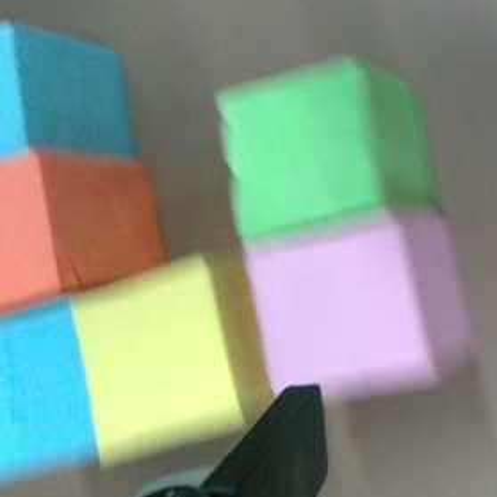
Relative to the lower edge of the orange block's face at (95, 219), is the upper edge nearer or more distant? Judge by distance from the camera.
more distant
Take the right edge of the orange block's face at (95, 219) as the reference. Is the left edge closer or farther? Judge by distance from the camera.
closer
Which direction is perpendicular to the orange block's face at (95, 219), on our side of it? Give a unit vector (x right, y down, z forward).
[0.80, -0.24, -0.56]
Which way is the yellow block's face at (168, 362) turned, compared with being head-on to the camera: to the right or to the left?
to the left
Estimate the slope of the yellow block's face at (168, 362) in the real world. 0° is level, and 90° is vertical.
2 degrees
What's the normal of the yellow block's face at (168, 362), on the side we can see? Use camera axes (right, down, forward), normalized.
[-0.57, 0.00, -0.82]
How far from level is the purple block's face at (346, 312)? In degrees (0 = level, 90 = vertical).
7 degrees
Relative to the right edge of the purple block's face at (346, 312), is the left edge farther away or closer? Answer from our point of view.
farther away
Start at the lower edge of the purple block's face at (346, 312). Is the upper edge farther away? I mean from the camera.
nope
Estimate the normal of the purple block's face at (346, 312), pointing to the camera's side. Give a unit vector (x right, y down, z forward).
[-0.55, 0.13, -0.82]
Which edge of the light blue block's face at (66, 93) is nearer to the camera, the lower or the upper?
the lower edge
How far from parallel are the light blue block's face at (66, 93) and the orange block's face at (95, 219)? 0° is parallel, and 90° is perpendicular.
1 degree
